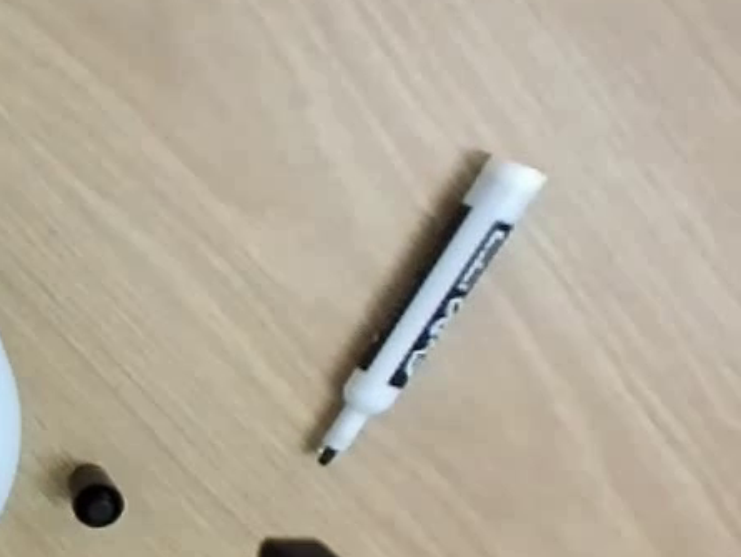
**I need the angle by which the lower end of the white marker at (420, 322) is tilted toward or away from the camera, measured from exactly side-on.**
Away from the camera by 6 degrees.

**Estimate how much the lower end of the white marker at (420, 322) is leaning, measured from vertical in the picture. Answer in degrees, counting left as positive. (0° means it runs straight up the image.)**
34

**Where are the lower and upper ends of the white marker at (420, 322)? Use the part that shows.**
(323, 465) and (525, 165)

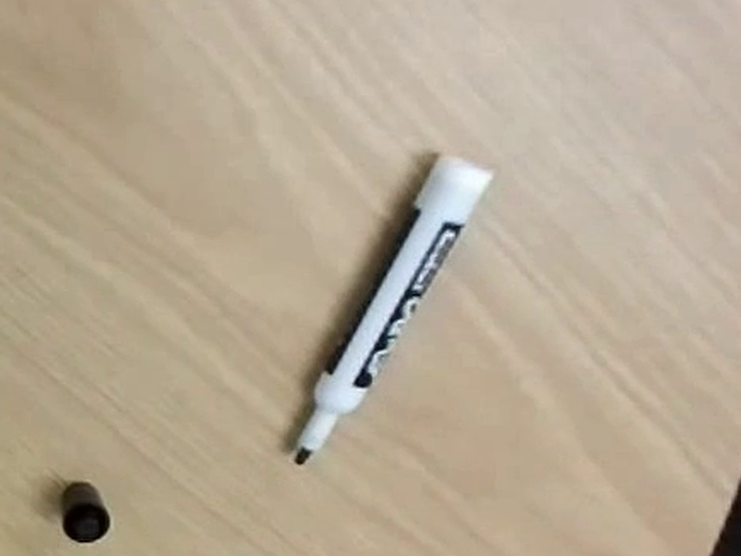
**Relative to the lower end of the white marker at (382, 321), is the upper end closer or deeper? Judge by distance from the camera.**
Closer.

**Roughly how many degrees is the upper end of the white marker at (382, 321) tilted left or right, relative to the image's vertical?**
Right by 31 degrees.

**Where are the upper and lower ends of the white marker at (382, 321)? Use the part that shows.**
(474, 164) and (298, 463)

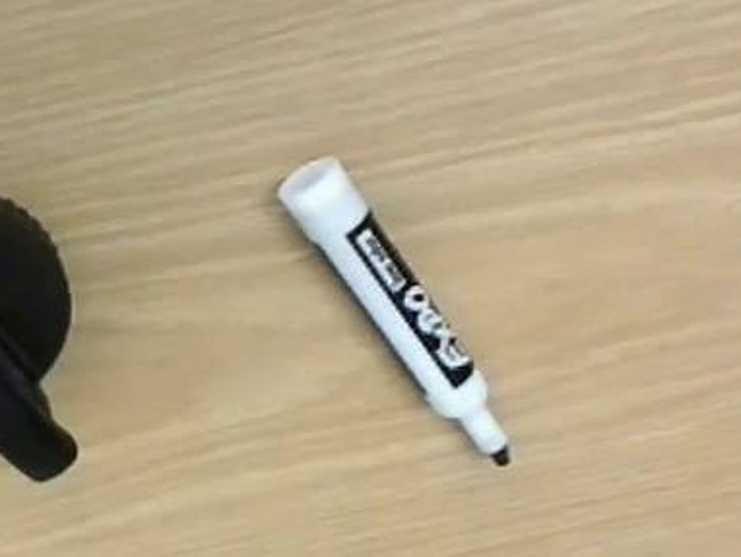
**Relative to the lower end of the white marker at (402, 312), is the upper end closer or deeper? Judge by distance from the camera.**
Closer.

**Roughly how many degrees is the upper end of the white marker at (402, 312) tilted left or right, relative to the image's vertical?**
Left by 34 degrees.

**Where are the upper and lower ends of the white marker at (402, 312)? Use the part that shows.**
(303, 166) and (506, 463)

